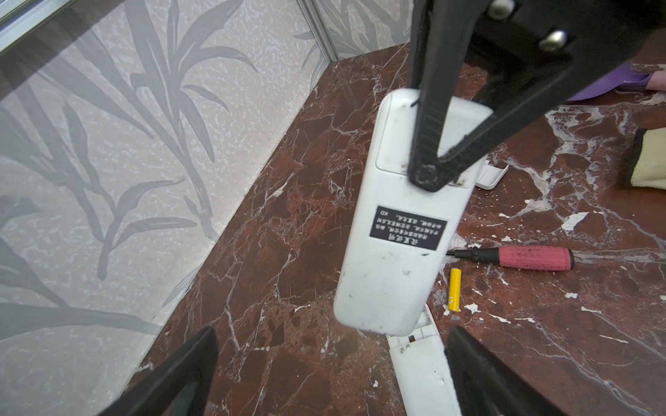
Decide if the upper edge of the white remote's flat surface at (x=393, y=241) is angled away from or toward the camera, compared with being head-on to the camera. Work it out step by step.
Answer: Normal (right, down, forward): x=-0.12, y=0.35, z=-0.93
Result: toward the camera
